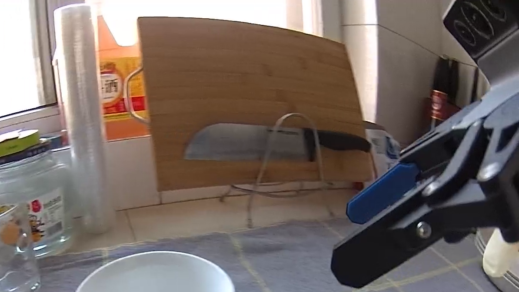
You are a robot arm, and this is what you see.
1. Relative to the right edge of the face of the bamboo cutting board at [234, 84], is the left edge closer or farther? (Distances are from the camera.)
Closer.
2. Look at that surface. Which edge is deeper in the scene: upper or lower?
Upper.
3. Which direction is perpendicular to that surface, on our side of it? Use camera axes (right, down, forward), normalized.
(0.46, -0.20, -0.86)
